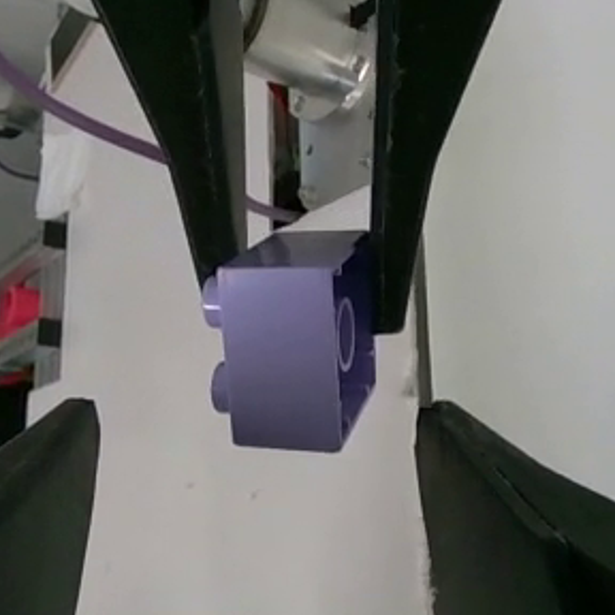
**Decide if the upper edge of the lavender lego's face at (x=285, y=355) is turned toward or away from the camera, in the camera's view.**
Toward.

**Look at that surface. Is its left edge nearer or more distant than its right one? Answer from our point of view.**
More distant.

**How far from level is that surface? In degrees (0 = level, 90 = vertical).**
43°.

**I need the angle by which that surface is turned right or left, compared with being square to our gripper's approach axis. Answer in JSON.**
{"direction": "left", "degrees": 22}

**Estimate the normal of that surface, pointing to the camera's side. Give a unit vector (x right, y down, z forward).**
[-0.27, 0.28, -0.92]

